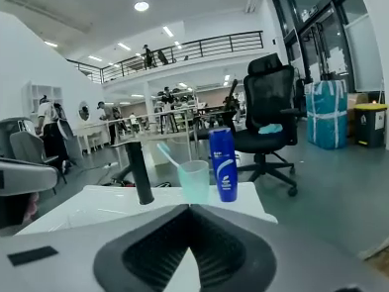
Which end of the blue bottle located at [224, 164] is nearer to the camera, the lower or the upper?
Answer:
upper
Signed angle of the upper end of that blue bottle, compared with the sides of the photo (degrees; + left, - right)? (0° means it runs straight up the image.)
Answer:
7
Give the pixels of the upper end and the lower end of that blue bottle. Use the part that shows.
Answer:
[219, 128] and [228, 201]
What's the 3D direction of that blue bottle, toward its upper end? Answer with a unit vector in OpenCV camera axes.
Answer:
(-0.16, -0.97, -0.20)
